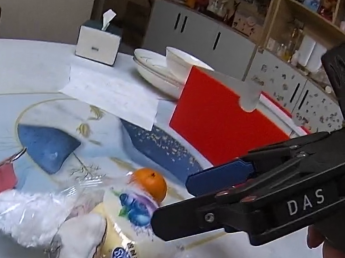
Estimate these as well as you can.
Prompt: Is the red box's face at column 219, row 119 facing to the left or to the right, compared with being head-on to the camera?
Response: Left.

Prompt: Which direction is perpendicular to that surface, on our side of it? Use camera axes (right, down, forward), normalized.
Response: [-0.60, 0.02, -0.80]

